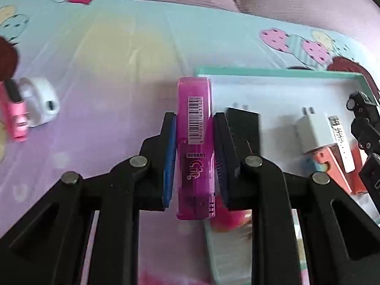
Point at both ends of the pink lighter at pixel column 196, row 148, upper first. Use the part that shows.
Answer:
column 195, row 77 and column 198, row 219
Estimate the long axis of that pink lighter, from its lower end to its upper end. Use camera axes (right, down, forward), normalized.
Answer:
[-0.01, -1.00, 0.05]
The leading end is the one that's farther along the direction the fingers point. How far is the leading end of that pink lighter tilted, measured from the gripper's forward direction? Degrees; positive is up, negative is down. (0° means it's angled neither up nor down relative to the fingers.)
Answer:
51
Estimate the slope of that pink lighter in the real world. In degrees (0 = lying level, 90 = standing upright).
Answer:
16°
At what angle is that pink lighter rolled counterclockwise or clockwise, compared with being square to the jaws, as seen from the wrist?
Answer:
counterclockwise by 1°
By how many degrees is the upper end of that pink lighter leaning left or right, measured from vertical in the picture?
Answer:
left by 1°
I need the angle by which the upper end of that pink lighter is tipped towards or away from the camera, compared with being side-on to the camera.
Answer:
away by 2°
